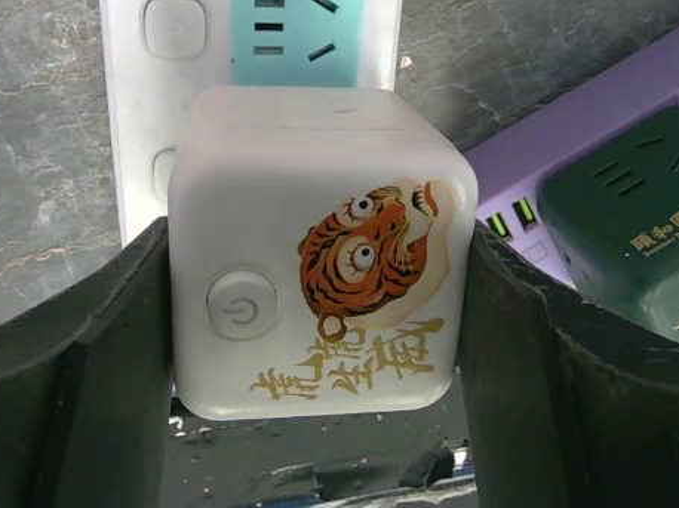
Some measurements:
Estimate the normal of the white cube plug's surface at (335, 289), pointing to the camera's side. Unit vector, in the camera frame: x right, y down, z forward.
[0.17, 0.44, -0.88]
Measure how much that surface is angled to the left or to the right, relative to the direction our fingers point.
right by 11 degrees
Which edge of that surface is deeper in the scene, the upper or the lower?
lower
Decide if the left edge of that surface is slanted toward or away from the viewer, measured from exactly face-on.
toward
